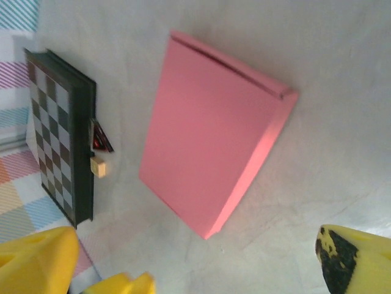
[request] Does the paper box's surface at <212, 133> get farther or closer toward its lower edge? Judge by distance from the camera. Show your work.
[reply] Normal (right, down, forward): (-0.61, 0.29, -0.74)
Result: Farther.
